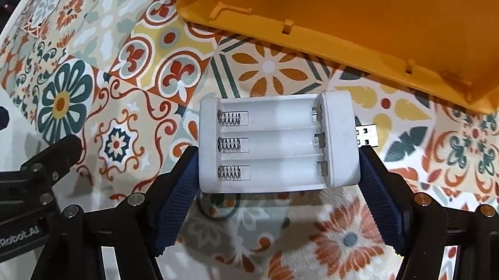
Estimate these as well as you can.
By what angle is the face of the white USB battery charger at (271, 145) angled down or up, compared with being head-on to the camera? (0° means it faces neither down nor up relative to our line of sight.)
6 degrees up.
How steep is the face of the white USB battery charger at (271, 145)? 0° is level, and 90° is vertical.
3 degrees.
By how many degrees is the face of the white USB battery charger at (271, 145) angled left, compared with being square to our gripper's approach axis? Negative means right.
0
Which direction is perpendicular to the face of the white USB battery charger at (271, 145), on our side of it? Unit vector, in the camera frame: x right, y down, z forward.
x=-0.11, y=-0.13, z=-0.99
